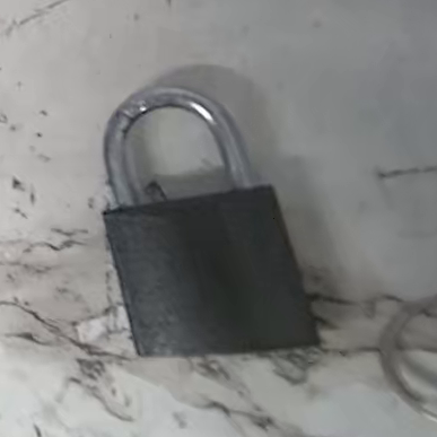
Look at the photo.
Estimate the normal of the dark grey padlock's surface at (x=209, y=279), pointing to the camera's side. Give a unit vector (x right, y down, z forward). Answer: x=-0.12, y=0.00, z=-0.99
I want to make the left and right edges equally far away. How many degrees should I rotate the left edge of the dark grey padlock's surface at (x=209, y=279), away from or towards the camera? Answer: turn it towards the camera by 8°
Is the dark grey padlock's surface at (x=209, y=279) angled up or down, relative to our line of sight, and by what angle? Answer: down by 3°
